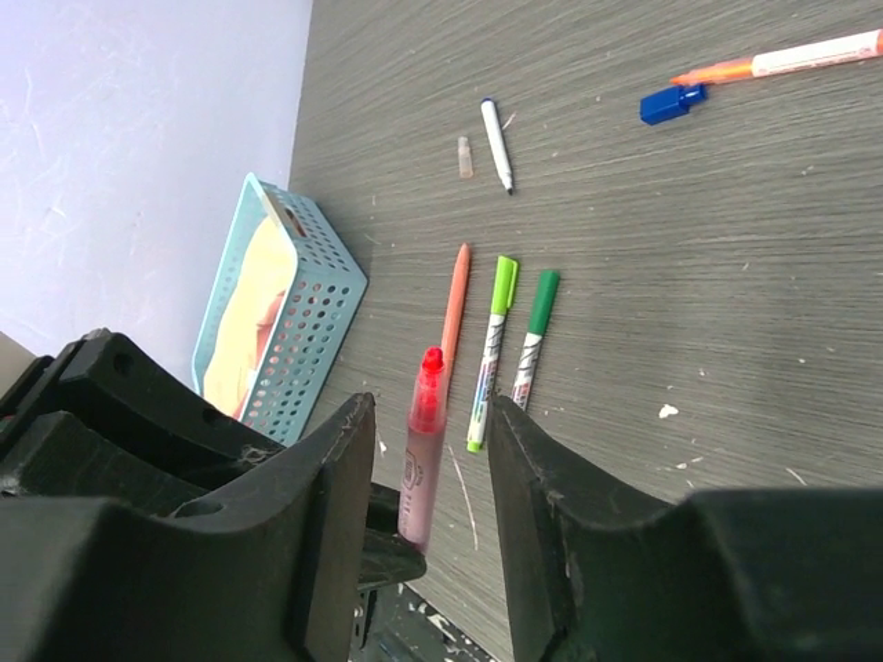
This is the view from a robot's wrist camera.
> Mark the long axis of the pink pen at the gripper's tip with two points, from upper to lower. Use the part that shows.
[436, 346] and [411, 551]
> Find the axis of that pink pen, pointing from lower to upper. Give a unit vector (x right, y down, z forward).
[0.10, -0.79, -0.60]
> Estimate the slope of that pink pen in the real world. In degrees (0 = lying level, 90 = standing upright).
22 deg
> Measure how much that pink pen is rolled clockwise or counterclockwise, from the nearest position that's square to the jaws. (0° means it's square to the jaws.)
6 deg CW
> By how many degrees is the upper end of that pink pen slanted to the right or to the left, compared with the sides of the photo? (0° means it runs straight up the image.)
7 deg right
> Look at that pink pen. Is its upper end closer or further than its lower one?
closer
